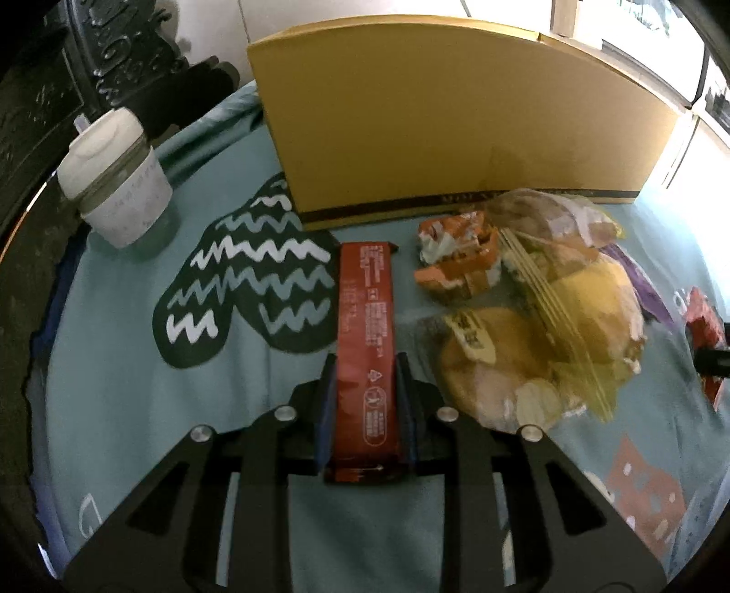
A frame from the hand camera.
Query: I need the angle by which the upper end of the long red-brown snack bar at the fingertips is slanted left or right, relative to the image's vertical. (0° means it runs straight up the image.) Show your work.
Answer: Ends: upper (362, 241); lower (368, 482)
Result: 1° left
